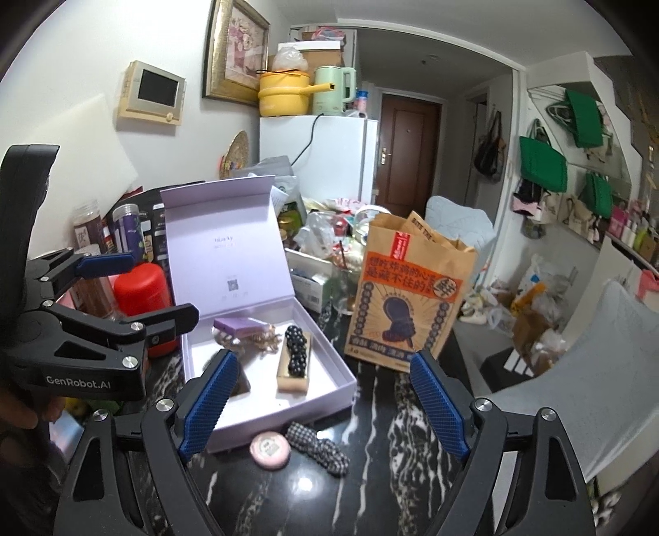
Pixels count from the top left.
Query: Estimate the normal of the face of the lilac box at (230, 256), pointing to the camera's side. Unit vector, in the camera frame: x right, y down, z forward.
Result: [0.40, -0.24, -0.89]
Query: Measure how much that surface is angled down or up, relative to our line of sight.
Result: 16 deg up
